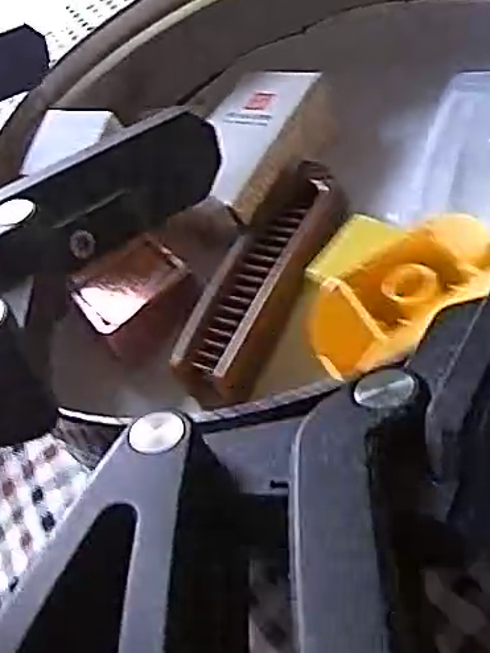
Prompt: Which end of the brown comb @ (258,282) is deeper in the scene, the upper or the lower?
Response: The upper end

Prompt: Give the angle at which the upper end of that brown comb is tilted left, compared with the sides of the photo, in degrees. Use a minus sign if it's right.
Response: -30

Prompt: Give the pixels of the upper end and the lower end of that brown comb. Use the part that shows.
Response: (325,170) and (196,395)

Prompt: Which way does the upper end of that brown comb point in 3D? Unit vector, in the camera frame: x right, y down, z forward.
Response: (0.47, -0.77, 0.42)

